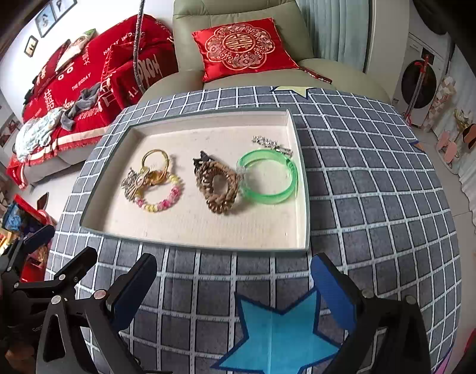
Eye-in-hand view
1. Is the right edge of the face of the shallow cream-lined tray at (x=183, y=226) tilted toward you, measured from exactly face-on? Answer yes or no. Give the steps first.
Normal (right, down, forward): (-0.11, -0.56, -0.82)
Result: Yes
